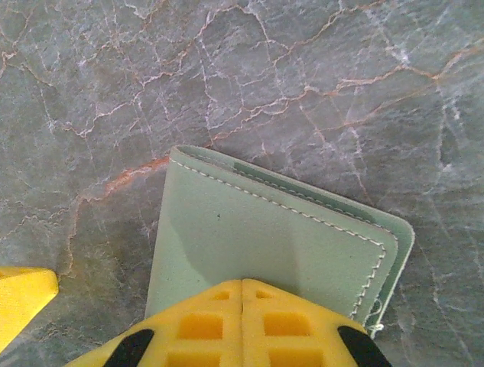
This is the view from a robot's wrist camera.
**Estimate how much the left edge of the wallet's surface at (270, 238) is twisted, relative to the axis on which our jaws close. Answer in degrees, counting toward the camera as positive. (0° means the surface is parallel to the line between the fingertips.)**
-23

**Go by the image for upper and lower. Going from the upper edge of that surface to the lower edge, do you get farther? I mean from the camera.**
yep

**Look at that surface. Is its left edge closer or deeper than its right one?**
deeper

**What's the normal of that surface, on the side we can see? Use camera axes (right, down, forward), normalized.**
(-0.40, 0.10, -0.91)

